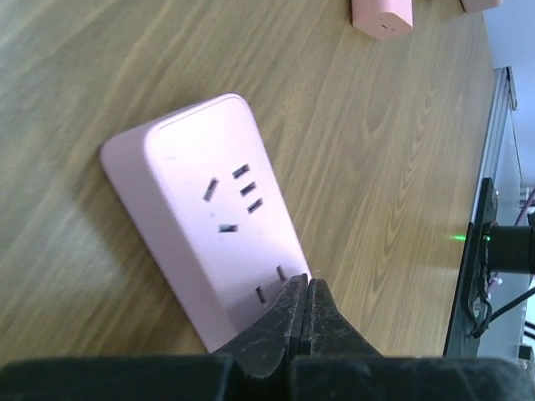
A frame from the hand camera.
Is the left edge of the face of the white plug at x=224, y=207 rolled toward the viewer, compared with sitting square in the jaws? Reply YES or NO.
YES
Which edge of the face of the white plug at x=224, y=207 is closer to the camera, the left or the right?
Left
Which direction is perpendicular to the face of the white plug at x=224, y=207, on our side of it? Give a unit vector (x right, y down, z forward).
(0.74, -0.04, -0.67)
